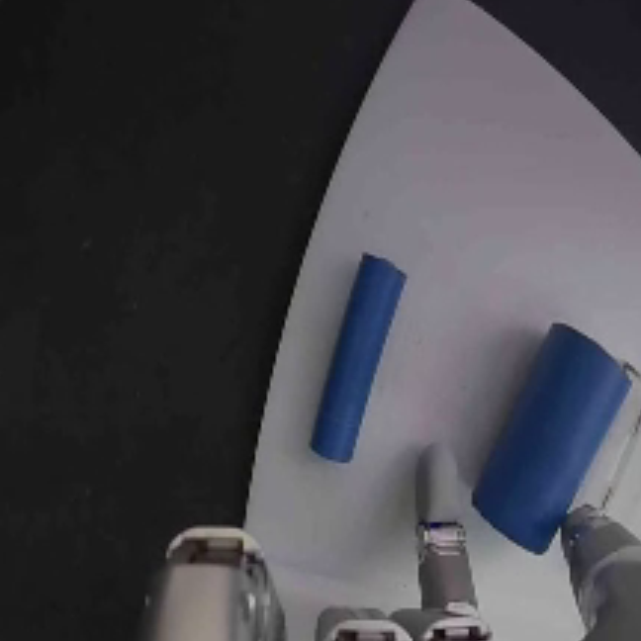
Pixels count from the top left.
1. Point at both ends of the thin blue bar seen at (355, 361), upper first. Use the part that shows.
(388, 261) and (328, 461)
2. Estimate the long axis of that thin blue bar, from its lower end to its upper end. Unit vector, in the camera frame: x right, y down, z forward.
[0.33, -0.94, -0.06]
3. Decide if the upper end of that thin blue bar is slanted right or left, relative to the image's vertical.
Right.
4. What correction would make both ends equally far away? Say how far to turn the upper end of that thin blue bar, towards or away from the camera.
Turn it 6 degrees away from the camera.
